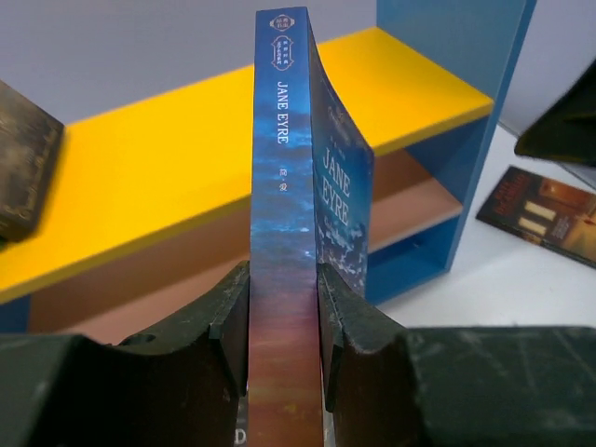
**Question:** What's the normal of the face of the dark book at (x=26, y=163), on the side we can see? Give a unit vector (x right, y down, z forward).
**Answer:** (0.86, -0.46, -0.19)

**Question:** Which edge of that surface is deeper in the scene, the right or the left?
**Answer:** The right edge

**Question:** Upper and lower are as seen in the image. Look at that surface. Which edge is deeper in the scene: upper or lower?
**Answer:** The upper edge

